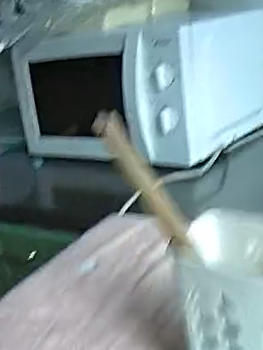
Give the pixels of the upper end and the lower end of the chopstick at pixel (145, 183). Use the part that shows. (98, 113) and (194, 252)
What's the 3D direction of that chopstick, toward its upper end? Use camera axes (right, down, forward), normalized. [-0.58, -0.81, -0.04]
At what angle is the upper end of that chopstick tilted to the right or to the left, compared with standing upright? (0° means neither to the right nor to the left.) 26° to the left
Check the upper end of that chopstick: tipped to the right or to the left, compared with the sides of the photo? to the left
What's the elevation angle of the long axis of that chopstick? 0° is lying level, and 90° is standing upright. 60°
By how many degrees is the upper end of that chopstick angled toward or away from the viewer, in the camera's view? 4° toward the viewer
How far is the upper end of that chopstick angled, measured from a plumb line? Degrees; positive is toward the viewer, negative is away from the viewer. -16
